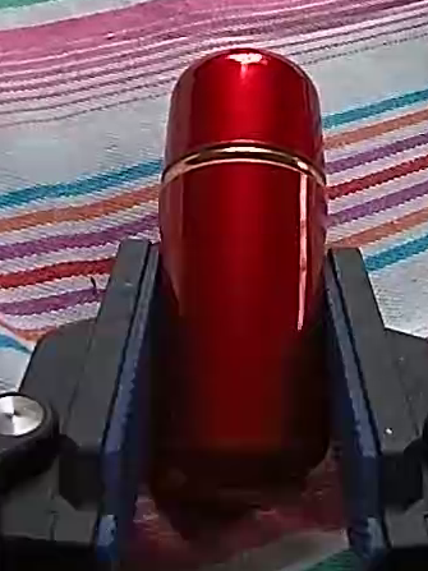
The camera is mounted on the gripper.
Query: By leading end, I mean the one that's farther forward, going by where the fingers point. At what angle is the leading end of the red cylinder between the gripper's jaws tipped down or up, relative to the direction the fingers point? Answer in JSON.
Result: {"direction": "up", "degrees": 39}
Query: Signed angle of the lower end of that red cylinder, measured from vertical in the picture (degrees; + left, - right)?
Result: 2
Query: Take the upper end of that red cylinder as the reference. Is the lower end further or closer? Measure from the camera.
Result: closer
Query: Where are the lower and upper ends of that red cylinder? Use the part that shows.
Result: (236, 515) and (251, 47)
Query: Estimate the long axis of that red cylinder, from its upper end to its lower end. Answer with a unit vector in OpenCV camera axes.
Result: x=-0.05, y=0.94, z=-0.33
